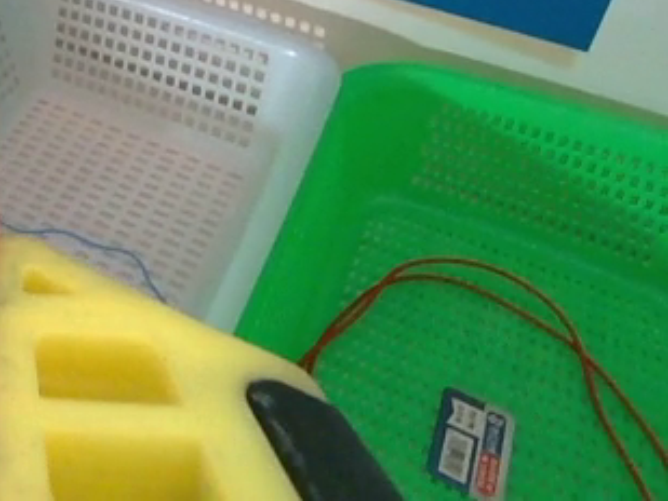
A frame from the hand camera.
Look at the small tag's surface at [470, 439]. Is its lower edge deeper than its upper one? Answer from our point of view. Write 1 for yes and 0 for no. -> 0
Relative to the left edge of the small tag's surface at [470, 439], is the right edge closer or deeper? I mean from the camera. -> deeper
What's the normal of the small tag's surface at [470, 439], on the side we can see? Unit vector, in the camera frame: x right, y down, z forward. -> (0.18, -0.60, -0.78)
